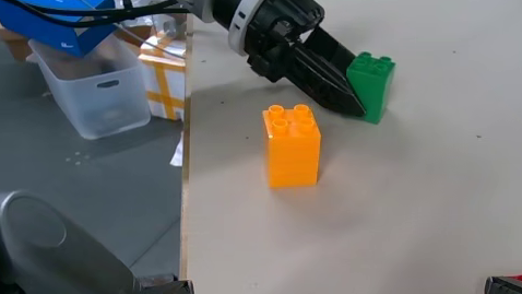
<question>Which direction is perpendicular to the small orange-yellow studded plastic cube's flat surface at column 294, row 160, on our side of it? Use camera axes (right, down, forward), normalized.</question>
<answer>(0.06, 0.52, -0.85)</answer>
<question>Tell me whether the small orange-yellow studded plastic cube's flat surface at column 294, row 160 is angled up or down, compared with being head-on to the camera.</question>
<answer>Down.</answer>
